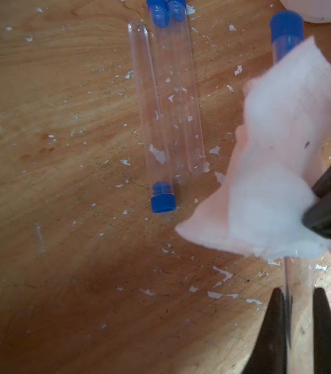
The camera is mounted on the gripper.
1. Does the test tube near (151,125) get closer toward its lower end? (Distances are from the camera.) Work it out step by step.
Ends: lower (165,212); upper (136,20)
Axis, upper to lower (right, down, forward): x=0.14, y=0.95, z=-0.28
Result: yep
